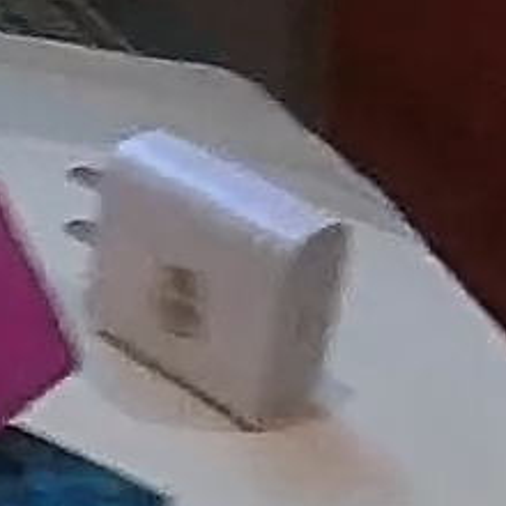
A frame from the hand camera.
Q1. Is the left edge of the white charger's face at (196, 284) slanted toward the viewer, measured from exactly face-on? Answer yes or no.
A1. no

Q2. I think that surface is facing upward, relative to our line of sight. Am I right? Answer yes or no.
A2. no

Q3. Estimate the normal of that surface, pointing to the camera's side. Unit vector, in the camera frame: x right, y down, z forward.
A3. x=-0.48, y=0.25, z=-0.84

